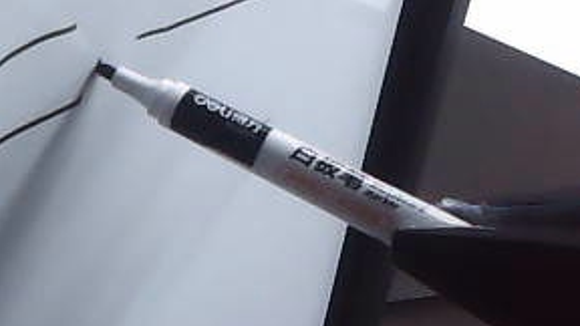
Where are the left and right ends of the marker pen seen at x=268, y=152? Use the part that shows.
x=98, y=64 and x=455, y=249

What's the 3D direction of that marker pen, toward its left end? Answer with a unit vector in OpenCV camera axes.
x=-0.88, y=-0.45, z=0.17

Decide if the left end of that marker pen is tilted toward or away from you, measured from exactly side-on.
Away.

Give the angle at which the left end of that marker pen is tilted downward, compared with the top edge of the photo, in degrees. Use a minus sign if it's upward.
-27

